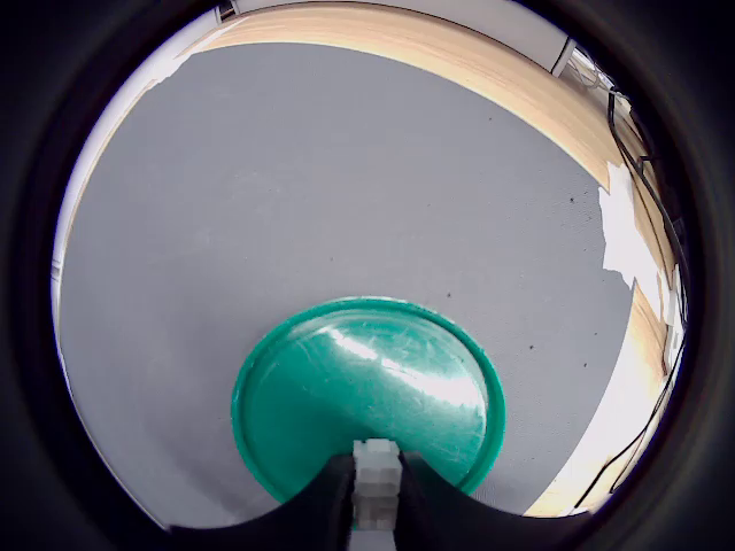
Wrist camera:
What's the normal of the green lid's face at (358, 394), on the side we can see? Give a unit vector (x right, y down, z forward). (-0.01, -0.17, -0.98)
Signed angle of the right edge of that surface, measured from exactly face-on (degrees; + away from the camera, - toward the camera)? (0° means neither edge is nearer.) -2
